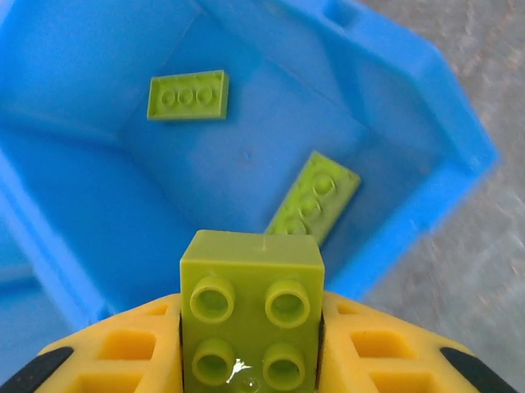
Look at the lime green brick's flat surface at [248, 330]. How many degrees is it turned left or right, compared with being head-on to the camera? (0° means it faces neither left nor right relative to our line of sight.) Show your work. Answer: Normal (right, down, forward): x=-0.01, y=0.20, z=-0.98
Result: Left by 3 deg
